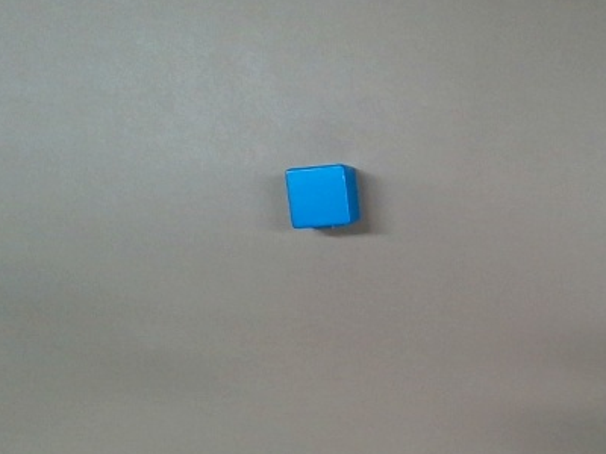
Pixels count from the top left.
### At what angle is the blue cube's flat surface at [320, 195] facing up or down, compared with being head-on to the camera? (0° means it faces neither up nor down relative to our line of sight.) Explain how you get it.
Normal (right, down, forward): (-0.25, 0.06, -0.97)
Result: 0 deg.

